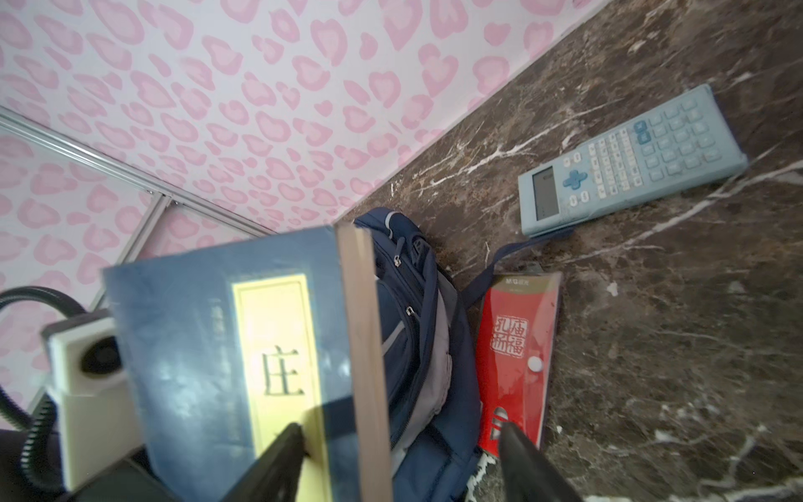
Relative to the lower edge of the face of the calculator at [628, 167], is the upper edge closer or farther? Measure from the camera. Farther.
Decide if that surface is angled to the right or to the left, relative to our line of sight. Left.
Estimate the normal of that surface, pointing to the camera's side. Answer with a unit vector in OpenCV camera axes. [-0.74, -0.37, -0.56]
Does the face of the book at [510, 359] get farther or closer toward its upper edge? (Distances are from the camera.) Farther.
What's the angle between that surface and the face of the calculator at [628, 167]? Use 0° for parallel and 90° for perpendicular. 1°.
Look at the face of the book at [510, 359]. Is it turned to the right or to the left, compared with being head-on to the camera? Left.
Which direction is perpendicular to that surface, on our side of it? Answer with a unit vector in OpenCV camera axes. [-0.74, -0.37, -0.56]
